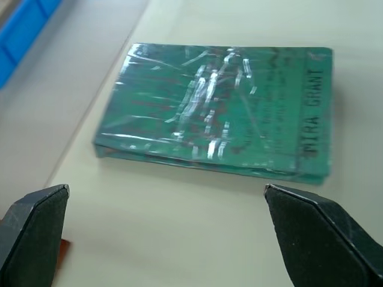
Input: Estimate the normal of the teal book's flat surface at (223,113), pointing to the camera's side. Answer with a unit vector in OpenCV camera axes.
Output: x=-0.11, y=-0.54, z=-0.83
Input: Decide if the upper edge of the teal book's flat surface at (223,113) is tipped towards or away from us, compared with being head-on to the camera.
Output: Away from us
